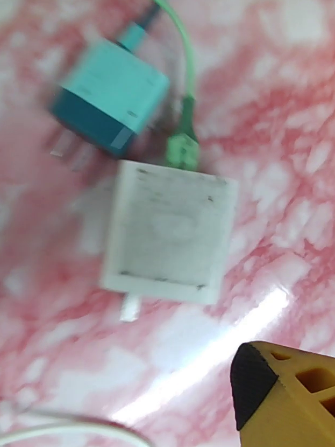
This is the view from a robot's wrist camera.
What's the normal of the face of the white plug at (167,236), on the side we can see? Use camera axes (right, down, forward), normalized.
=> (0.08, 0.05, -1.00)
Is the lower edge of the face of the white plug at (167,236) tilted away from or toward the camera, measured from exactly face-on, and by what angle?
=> Away from the camera by 5°
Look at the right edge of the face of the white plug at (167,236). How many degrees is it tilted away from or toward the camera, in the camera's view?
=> Away from the camera by 5°
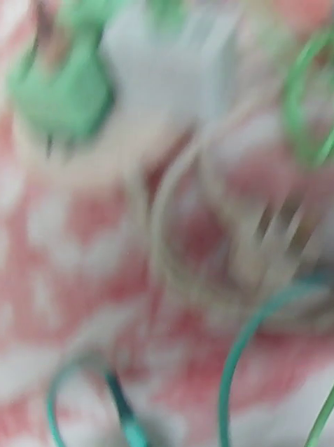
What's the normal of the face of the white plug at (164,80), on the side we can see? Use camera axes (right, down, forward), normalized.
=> (-0.34, 0.90, -0.26)
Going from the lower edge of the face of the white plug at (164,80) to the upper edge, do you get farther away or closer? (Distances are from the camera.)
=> Closer
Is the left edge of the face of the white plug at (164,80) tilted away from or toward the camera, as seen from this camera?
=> Away from the camera
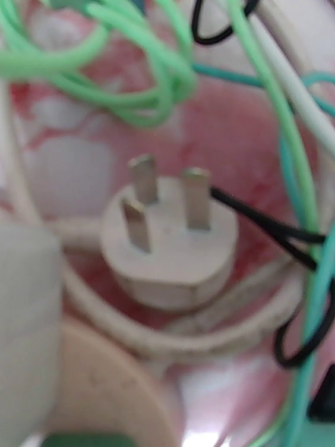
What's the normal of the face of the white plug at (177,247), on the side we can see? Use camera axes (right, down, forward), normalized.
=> (-0.01, -0.48, -0.88)
